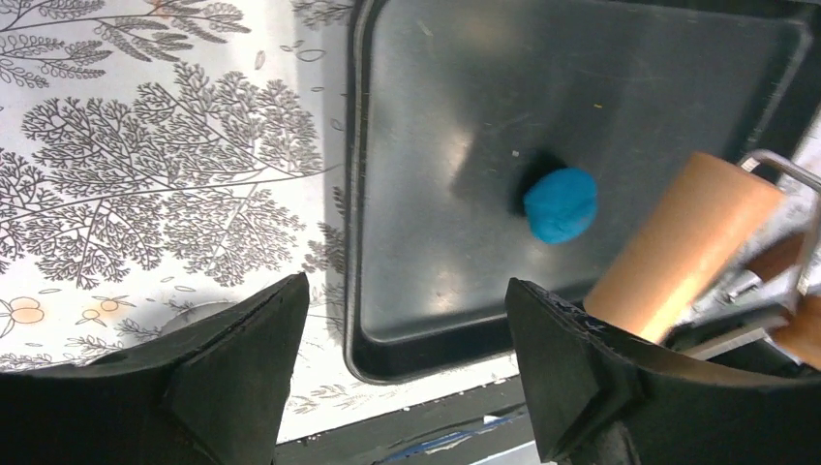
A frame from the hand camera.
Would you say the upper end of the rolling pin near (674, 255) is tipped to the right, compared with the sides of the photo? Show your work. Ends: upper (743, 169); lower (613, 332)
Result: Yes.
